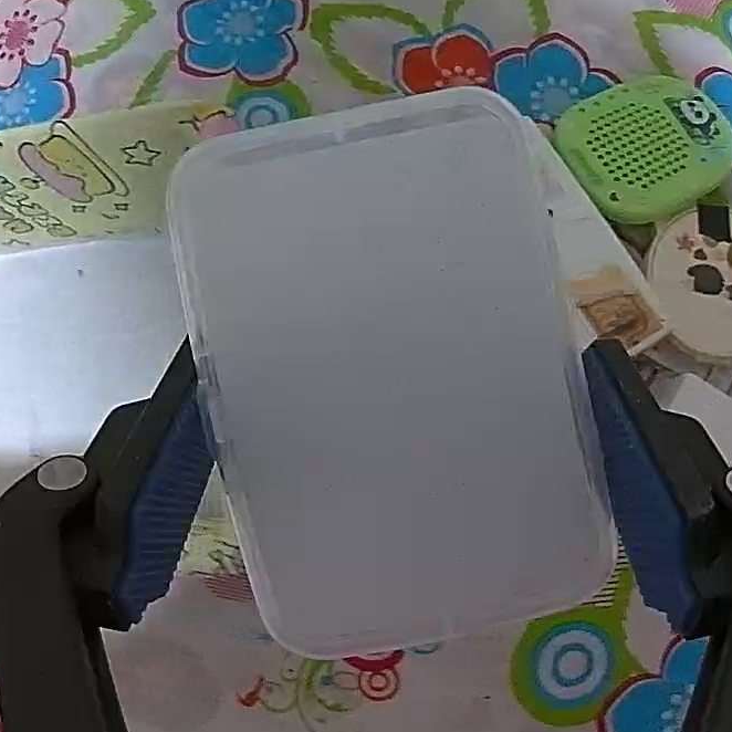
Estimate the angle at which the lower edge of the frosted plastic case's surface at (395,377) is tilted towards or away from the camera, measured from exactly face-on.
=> 6 deg away
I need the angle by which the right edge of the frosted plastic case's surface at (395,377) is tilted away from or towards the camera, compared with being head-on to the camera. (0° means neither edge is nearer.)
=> 0 deg
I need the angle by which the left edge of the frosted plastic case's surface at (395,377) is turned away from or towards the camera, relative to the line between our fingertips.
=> 1 deg away
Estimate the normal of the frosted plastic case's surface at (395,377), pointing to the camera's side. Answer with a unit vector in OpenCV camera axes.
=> x=-0.04, y=0.09, z=-0.99
